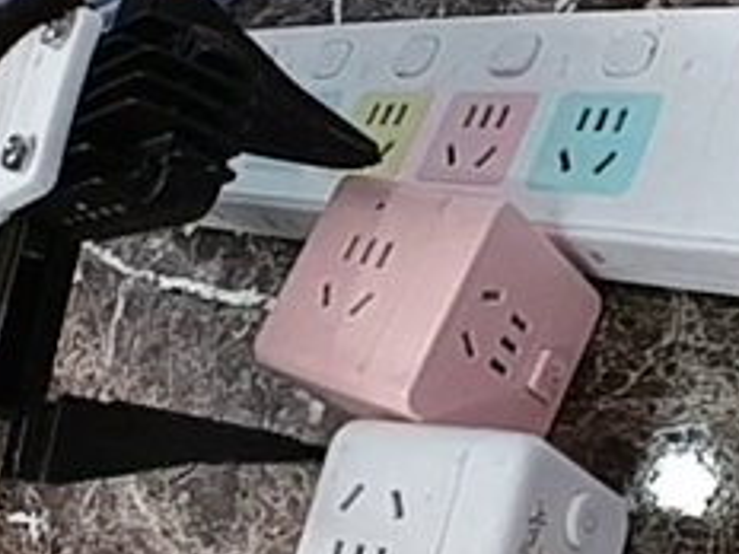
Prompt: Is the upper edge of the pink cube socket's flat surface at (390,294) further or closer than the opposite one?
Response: Further

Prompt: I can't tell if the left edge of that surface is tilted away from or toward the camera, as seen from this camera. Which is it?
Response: Away

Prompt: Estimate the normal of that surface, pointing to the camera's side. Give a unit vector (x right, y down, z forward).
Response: (-0.56, -0.46, -0.69)

